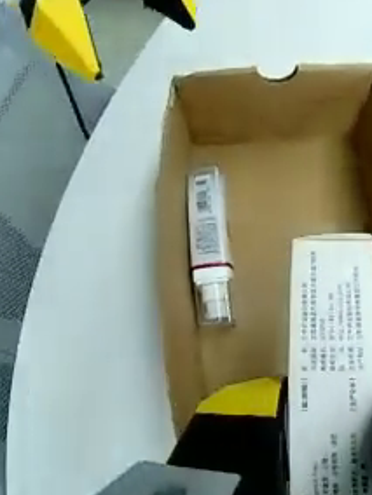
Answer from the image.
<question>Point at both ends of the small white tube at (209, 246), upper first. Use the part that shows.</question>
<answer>(204, 166) and (218, 326)</answer>
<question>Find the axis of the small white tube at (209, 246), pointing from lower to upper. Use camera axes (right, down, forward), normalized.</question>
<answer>(-0.06, -0.96, 0.27)</answer>
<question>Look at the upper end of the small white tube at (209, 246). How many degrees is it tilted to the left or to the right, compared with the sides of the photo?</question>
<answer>To the left by 5°</answer>
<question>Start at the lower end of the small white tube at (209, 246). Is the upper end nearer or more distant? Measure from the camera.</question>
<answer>More distant</answer>
